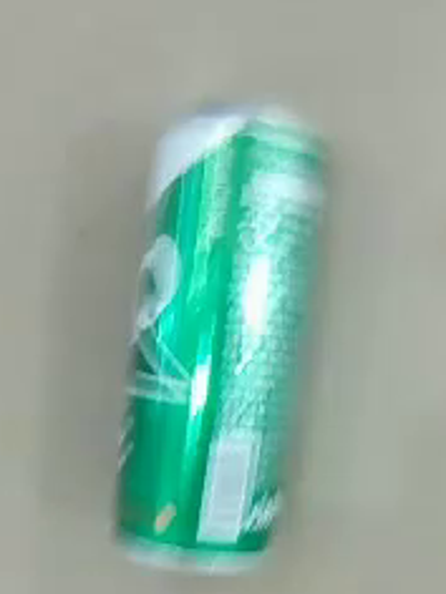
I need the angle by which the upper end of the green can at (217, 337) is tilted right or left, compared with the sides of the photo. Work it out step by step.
Ends: upper (241, 105); lower (187, 569)
Result: 7 degrees right.
